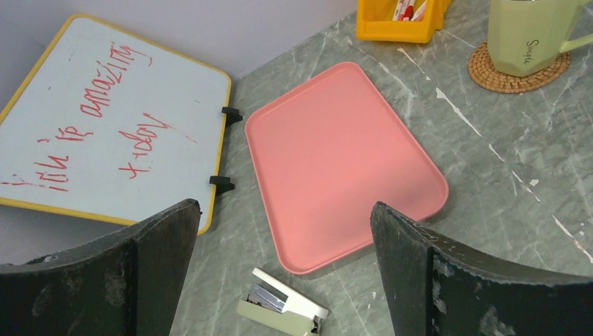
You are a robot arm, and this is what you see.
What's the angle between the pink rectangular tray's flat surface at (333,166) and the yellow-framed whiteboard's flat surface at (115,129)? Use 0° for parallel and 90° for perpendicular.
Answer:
55 deg
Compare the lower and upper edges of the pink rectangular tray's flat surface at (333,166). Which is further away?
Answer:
upper
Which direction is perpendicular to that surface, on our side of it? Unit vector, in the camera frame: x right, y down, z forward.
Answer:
x=-0.41, y=-0.49, z=-0.77
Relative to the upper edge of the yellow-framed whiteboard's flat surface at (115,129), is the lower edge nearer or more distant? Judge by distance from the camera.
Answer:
nearer
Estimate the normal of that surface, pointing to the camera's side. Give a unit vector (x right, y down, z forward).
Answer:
x=0.52, y=-0.48, z=-0.71
